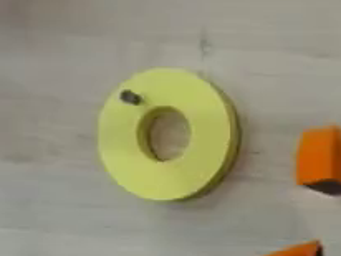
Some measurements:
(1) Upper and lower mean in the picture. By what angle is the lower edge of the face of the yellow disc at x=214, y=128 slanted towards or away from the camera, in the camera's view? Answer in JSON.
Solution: {"direction": "towards", "degrees": 10}
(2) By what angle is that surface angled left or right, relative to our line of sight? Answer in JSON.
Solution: {"direction": "left", "degrees": 22}
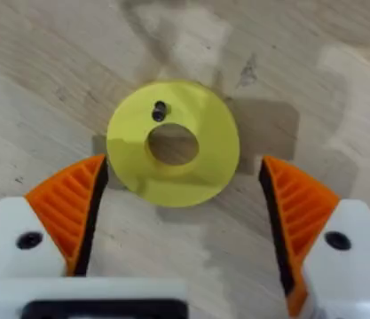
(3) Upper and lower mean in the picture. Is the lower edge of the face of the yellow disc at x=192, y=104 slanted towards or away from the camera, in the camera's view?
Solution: Away
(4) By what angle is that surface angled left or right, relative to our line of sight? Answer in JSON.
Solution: {"direction": "left", "degrees": 4}
